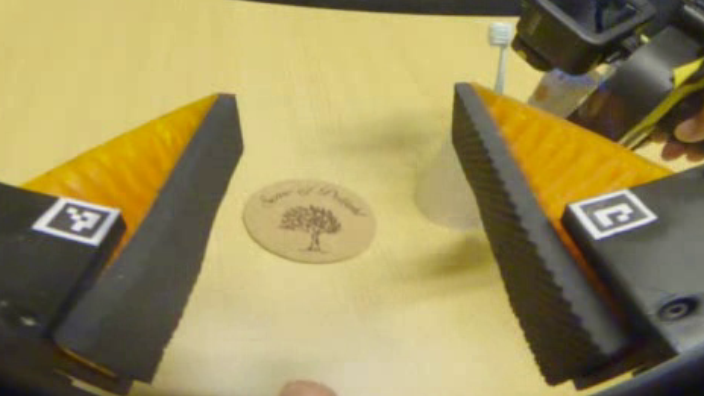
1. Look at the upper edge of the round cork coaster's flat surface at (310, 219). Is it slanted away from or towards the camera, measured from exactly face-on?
away from the camera
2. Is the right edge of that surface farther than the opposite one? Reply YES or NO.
YES
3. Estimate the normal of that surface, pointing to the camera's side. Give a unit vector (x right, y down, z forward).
[0.22, -0.61, -0.76]
